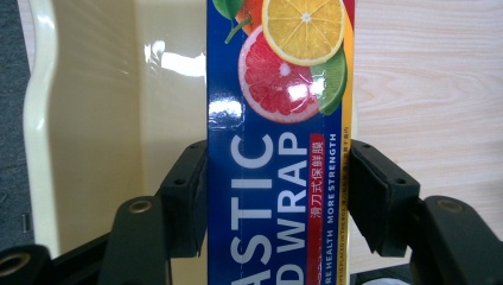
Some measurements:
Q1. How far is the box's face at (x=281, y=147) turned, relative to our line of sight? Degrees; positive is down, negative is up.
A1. 3

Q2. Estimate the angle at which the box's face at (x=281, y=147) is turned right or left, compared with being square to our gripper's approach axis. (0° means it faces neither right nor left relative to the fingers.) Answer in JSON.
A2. {"direction": "right", "degrees": 3}

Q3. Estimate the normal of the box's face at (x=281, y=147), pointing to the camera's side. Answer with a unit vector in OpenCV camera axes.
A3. (0.05, 0.03, -1.00)

